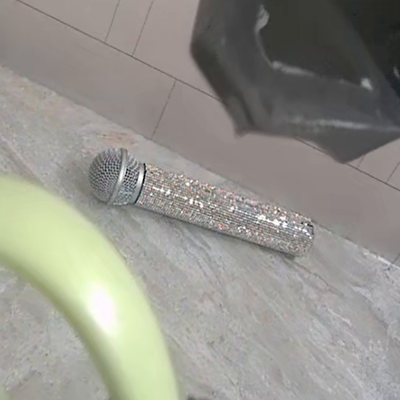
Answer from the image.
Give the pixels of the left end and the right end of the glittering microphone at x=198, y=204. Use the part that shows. x=89, y=170 and x=312, y=240
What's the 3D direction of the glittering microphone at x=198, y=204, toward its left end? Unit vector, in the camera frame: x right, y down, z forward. x=-0.90, y=-0.26, z=-0.35
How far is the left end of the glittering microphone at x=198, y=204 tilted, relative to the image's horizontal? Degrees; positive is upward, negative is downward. 17
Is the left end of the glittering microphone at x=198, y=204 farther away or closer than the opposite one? closer
